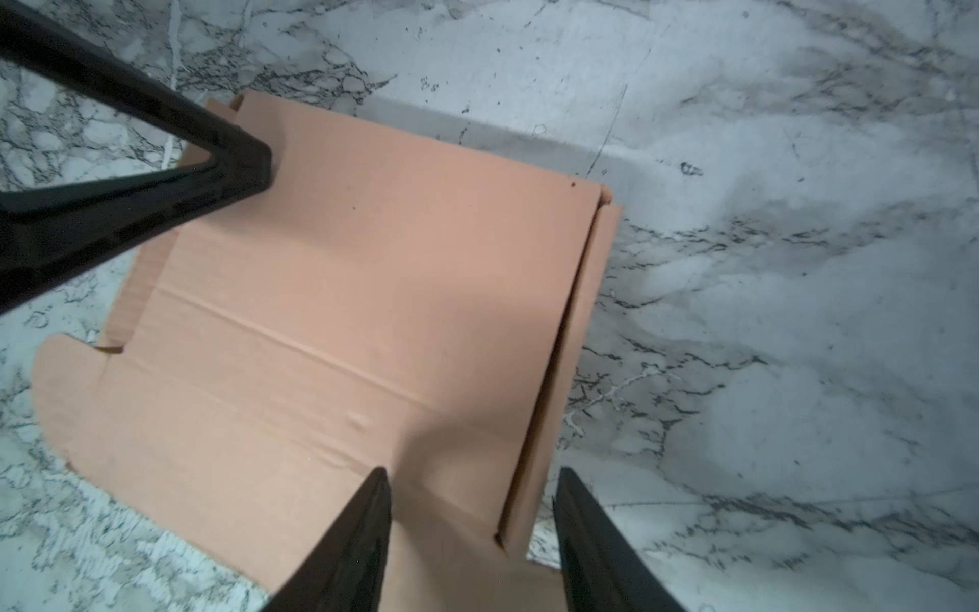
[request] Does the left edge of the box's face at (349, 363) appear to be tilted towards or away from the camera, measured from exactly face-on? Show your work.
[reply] Normal (right, down, forward): [-0.09, -0.14, -0.99]
Result: away
